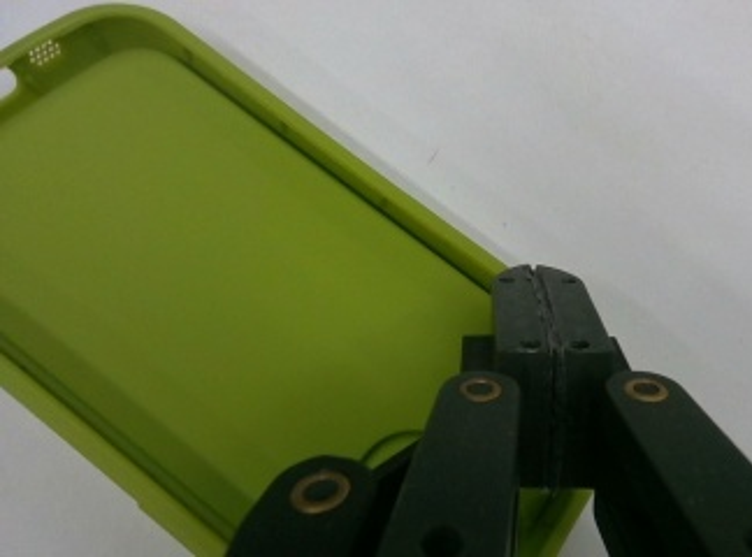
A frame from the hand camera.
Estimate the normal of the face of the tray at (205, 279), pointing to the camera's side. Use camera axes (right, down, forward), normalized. (-0.01, -0.32, -0.95)
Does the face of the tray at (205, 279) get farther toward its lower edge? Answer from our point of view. no
